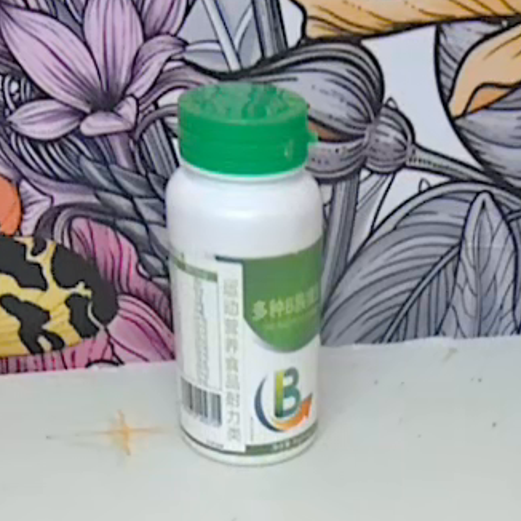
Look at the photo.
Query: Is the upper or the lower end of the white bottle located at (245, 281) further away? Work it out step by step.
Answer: Ends: upper (241, 83); lower (250, 461)
Axis, lower to upper (right, down, forward): [0.00, -0.97, -0.26]
Result: the lower end
